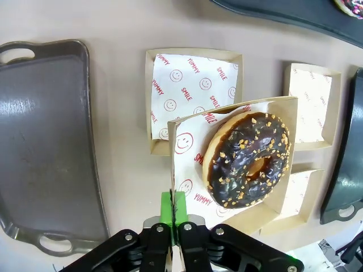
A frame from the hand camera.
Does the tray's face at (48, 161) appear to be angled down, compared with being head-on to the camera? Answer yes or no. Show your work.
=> Normal (right, down, forward): x=0.14, y=0.28, z=-0.95
Result: yes
